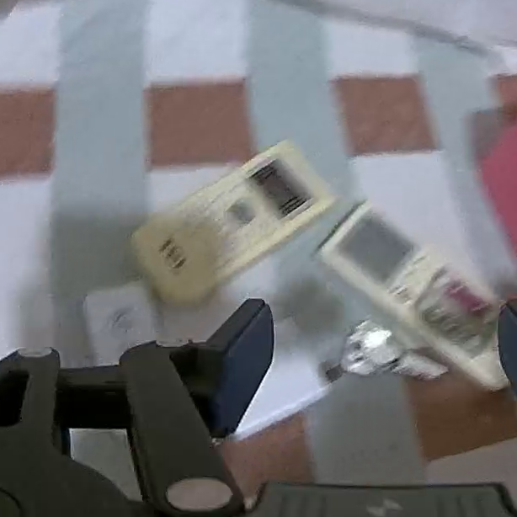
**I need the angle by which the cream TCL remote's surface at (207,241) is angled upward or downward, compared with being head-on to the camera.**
Up by 23°

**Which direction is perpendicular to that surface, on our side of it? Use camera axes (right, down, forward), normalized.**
(0.11, -0.36, -0.93)

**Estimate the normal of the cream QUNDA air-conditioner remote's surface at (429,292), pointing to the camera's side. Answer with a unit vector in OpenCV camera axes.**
(0.08, -0.37, -0.93)

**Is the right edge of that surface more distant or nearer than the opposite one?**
More distant

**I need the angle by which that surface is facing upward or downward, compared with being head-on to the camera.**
Up by 20°

